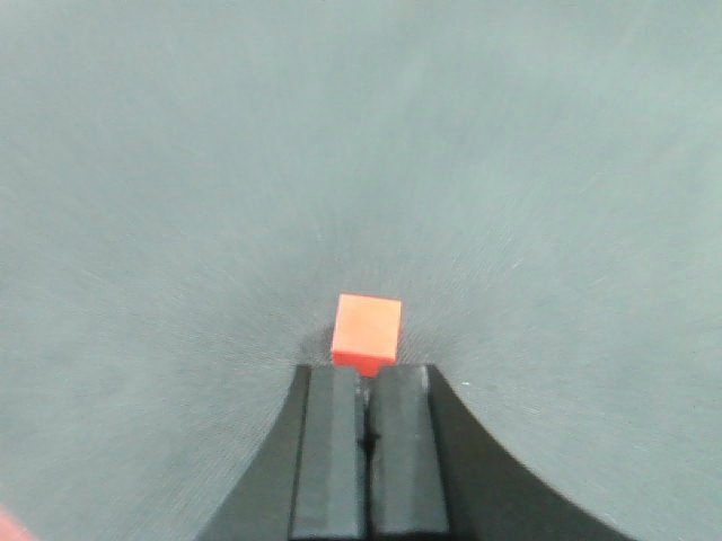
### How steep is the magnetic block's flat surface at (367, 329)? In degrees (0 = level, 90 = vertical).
4°

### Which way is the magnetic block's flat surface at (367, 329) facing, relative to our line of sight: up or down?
up

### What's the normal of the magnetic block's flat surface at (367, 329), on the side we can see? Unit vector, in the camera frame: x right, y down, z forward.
[0.03, -0.56, -0.83]

